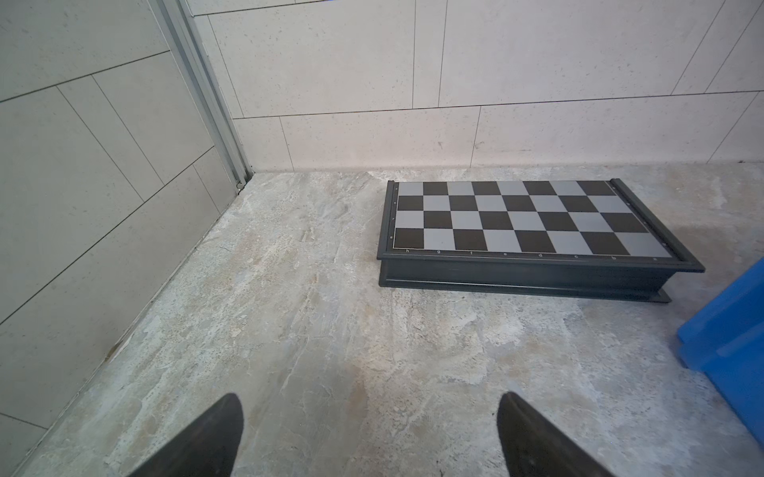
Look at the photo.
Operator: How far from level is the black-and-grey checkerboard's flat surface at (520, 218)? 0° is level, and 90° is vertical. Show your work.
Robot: Normal (right, down, forward): [-0.09, -0.74, -0.67]
Up: [-0.08, -0.74, -0.66]
Result: 1 deg
